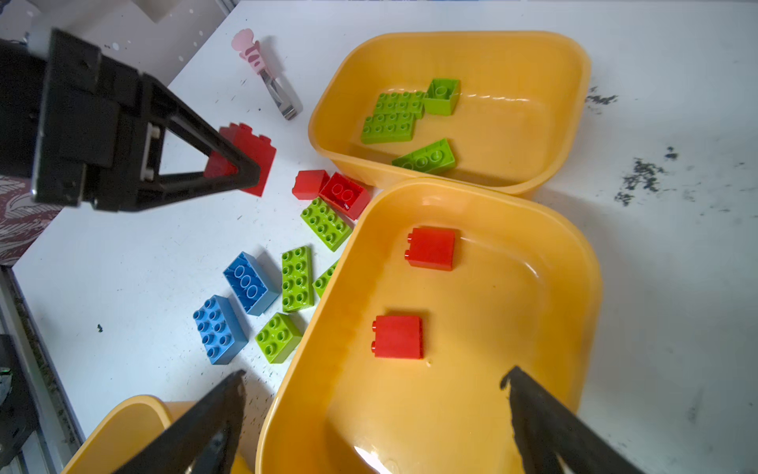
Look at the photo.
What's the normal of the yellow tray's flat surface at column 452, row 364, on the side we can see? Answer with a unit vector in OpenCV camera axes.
x=-0.29, y=-0.36, z=-0.89
